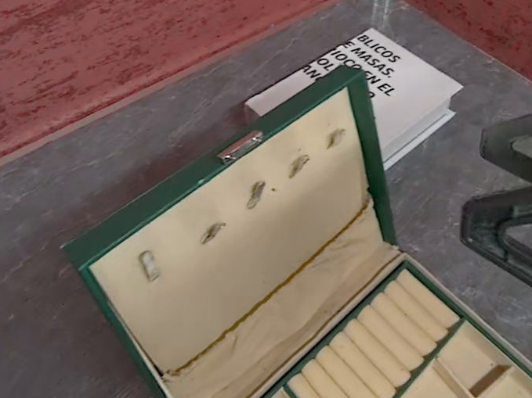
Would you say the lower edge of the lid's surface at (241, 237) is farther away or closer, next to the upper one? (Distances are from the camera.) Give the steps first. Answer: Normal (right, down, forward): (0.59, 0.31, -0.74)
Result: farther away
